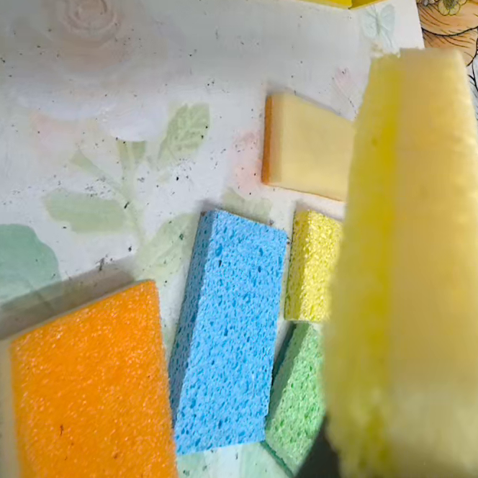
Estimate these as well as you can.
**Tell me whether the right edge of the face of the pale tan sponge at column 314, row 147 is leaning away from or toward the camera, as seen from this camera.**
away from the camera

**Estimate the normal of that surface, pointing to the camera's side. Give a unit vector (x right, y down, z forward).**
x=0.72, y=-0.03, z=-0.70

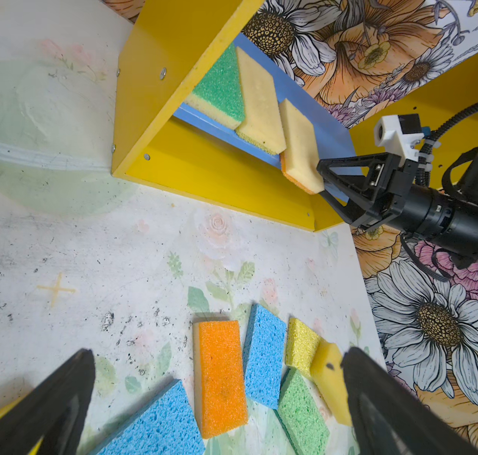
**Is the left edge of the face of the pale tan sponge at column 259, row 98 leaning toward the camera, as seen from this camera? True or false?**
true

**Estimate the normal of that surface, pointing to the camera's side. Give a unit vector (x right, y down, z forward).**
x=0.69, y=-0.31, z=-0.65

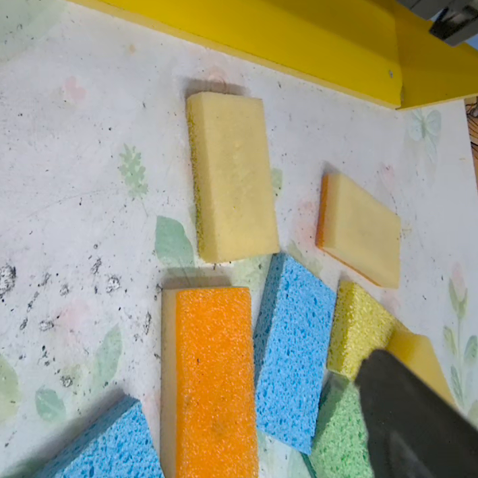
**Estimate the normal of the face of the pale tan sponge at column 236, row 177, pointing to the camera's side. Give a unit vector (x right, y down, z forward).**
x=0.75, y=-0.02, z=-0.67

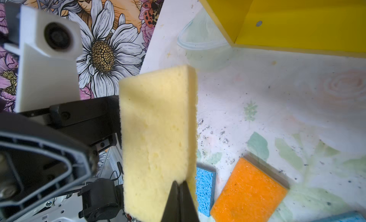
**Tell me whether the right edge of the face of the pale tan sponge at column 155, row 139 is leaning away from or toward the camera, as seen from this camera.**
toward the camera

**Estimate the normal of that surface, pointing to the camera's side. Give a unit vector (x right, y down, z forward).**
x=-0.45, y=0.01, z=-0.89

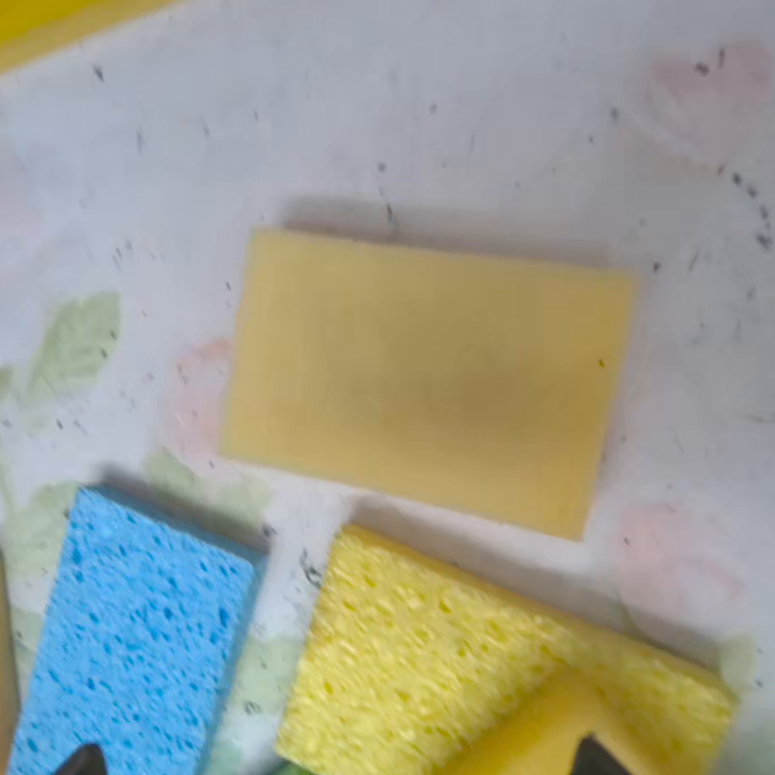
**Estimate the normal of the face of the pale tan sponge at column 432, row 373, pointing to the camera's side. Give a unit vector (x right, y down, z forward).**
x=-0.20, y=-0.04, z=-0.98

